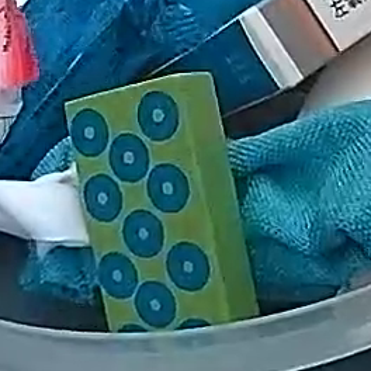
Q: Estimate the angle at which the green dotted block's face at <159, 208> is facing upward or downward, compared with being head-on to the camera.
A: Down by 11 deg
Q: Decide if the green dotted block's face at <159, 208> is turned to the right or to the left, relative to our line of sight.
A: Left
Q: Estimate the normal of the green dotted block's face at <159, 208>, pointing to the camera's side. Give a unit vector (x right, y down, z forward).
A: [-0.46, 0.15, -0.88]
